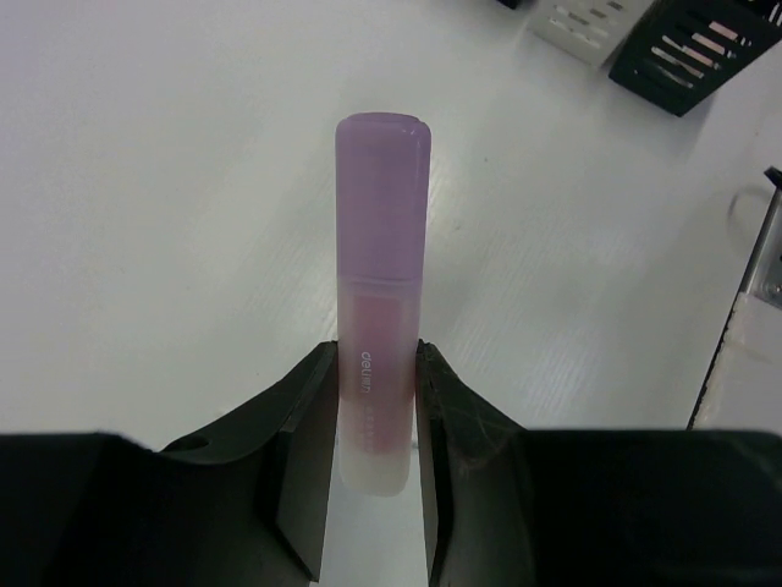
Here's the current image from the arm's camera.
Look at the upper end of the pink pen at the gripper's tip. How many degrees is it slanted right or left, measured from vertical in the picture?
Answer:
0 deg
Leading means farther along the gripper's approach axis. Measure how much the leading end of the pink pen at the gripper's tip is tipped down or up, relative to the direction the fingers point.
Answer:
Up by 62 deg
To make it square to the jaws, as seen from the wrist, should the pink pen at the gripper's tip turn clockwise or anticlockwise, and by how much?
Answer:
Turn it anticlockwise by 1 deg
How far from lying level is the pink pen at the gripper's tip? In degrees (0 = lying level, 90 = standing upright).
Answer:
32 deg
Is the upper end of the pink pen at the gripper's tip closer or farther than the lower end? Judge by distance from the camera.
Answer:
Closer
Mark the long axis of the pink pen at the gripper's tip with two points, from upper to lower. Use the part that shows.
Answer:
379,113 and 378,494
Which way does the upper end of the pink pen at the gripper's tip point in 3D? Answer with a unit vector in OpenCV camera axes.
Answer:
(0.01, -0.93, -0.37)
